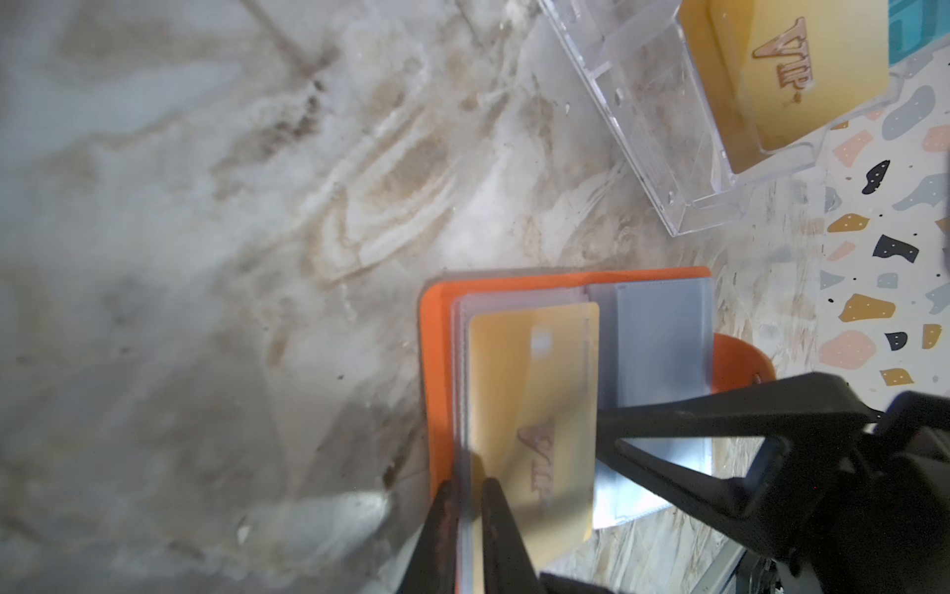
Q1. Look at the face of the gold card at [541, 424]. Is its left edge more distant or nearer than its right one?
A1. Nearer.

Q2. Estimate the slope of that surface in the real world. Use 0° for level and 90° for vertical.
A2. 8°.

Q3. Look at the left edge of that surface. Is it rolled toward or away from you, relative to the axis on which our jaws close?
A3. Toward.

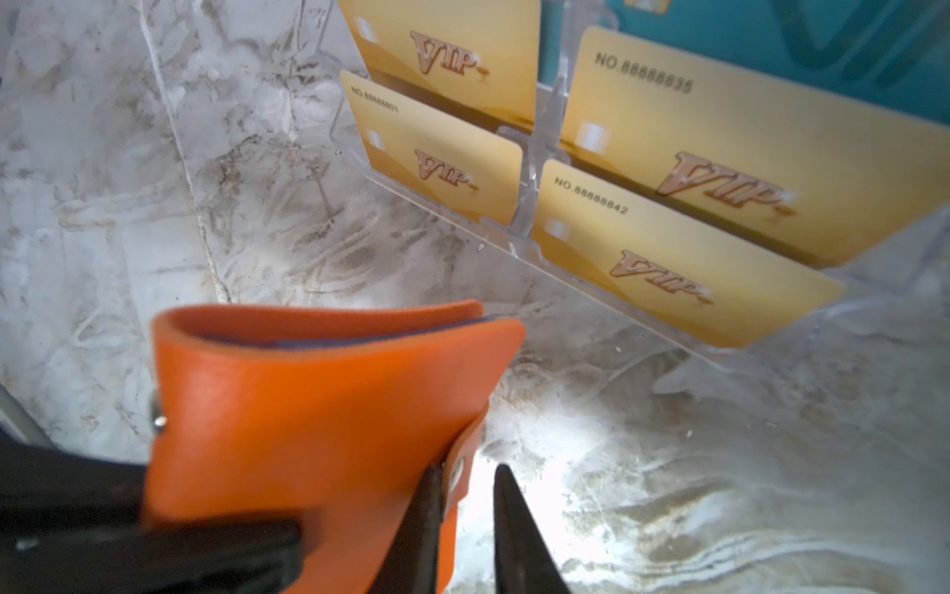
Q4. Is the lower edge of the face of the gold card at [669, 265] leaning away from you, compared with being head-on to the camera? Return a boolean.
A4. True

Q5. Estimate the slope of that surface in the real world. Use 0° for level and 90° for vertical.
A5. 60°.

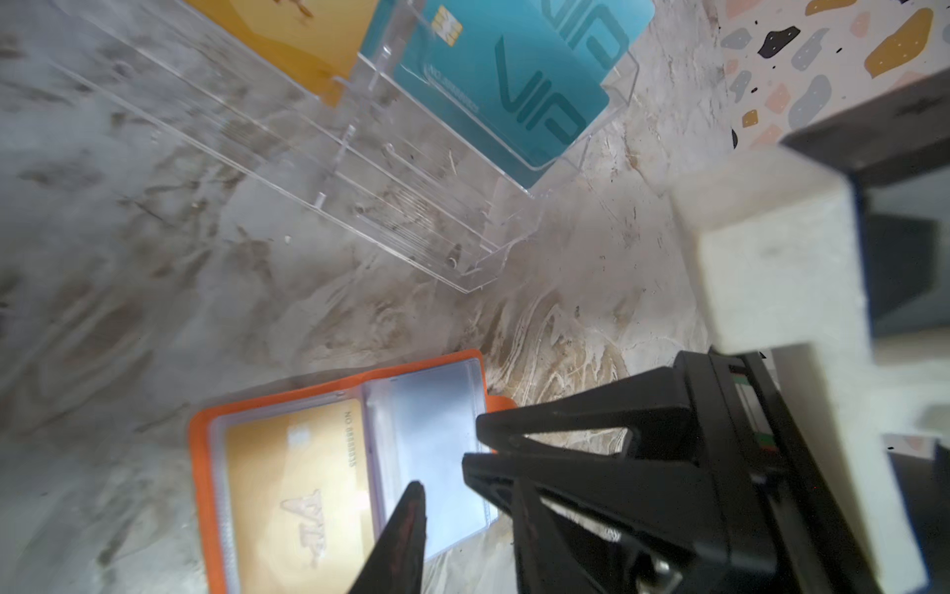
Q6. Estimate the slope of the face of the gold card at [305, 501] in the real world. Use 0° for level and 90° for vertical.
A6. 6°.

